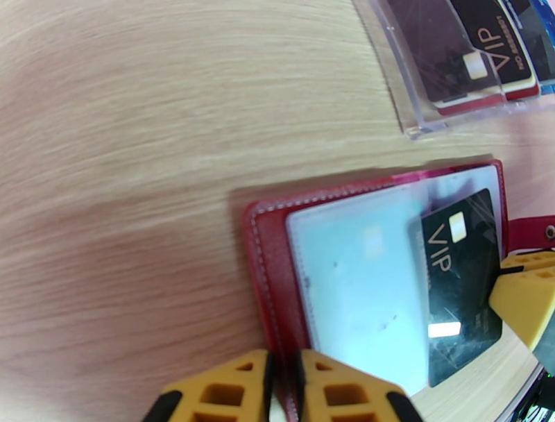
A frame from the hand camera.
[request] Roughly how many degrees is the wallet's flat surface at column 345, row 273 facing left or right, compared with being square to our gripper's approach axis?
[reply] 16° right
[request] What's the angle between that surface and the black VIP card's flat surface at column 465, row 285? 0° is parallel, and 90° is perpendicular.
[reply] 7°
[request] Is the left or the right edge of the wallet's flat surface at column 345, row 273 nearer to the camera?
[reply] Left
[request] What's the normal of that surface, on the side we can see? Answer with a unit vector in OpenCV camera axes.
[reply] [0.25, -0.03, -0.97]
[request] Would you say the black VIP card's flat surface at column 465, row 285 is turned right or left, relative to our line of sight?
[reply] Right
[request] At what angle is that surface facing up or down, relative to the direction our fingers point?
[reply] 25° up
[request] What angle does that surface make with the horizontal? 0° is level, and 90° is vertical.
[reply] 11°
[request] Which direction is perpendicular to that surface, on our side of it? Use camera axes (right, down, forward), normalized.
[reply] [0.13, 0.02, -0.99]
